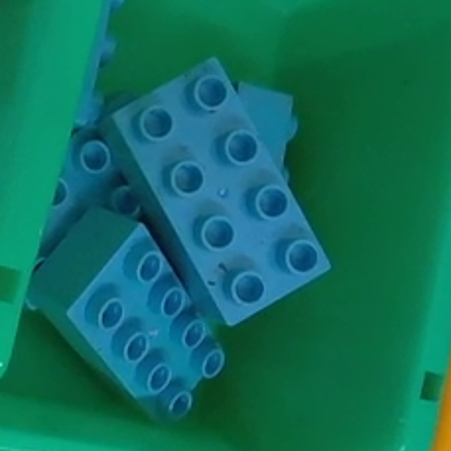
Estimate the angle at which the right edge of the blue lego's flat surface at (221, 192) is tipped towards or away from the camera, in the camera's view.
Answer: away by 22 degrees
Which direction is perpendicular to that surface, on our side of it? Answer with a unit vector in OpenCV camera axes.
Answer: x=0.38, y=-0.02, z=-0.93
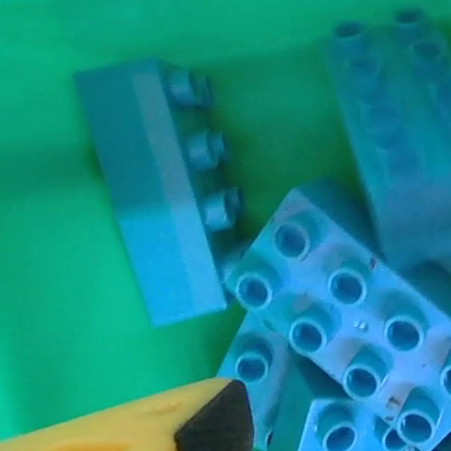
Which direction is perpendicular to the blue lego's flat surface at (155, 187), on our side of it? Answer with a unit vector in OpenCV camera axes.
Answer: x=-0.21, y=0.14, z=-0.97
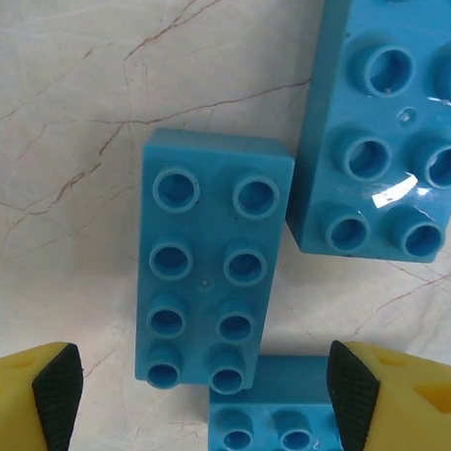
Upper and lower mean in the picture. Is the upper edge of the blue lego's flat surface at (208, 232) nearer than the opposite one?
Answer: yes
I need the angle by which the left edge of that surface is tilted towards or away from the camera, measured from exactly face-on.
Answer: 0 degrees
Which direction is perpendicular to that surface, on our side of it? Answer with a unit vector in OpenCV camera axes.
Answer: x=0.04, y=0.40, z=-0.92
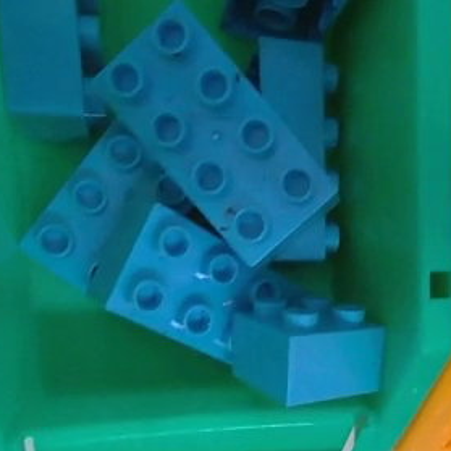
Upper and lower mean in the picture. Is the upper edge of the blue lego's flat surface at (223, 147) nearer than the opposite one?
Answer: no
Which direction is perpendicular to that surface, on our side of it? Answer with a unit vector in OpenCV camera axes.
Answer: x=-0.18, y=-0.13, z=-0.98
